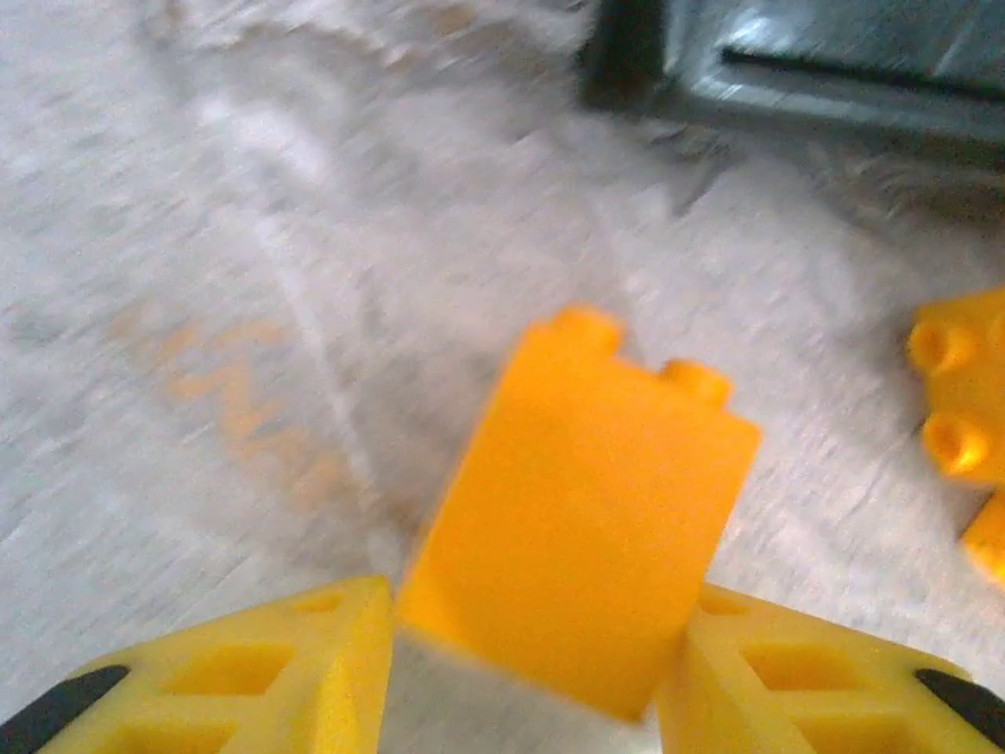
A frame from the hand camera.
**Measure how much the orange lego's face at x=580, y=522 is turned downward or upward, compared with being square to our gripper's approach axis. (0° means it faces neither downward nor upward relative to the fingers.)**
28 degrees upward

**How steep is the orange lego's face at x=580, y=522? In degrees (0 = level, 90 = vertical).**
6 degrees

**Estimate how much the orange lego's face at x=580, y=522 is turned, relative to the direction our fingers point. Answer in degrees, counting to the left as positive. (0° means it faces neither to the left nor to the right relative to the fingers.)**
-2

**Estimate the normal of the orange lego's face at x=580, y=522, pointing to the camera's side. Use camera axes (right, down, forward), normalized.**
x=0.00, y=-0.05, z=-1.00

